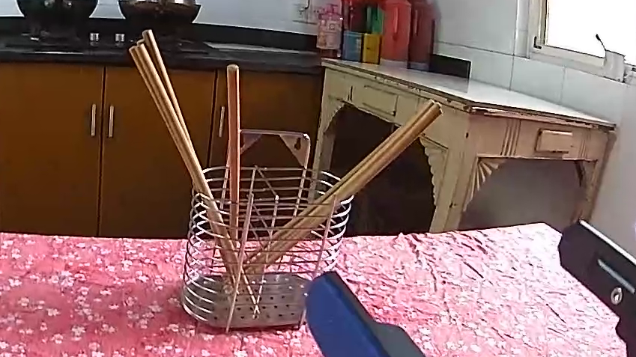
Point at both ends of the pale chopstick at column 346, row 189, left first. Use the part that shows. column 249, row 269 and column 437, row 103
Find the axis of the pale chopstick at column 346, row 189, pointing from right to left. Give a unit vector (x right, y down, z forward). [-0.75, 0.64, 0.16]
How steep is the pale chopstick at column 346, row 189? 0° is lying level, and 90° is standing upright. 52 degrees
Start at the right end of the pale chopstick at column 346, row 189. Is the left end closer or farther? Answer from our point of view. farther
